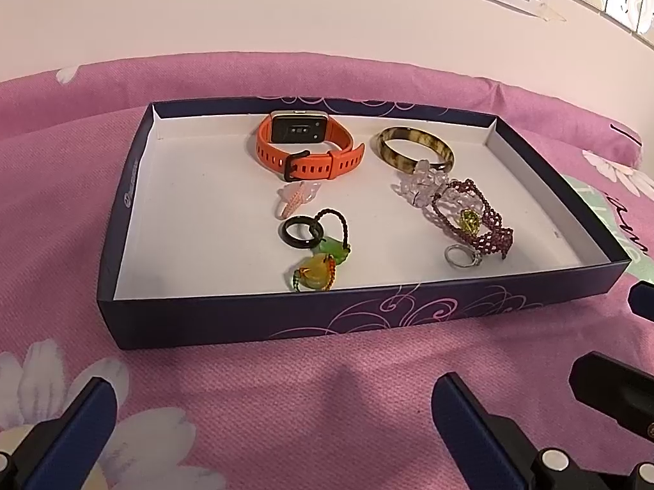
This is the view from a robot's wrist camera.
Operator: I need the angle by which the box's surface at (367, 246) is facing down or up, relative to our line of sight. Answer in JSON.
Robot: {"direction": "up", "degrees": 47}
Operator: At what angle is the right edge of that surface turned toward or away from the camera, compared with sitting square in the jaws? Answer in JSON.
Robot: {"direction": "away", "degrees": 3}
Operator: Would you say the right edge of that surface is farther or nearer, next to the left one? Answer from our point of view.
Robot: farther
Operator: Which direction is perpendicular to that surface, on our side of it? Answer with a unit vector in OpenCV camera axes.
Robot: [0.16, -0.71, -0.68]
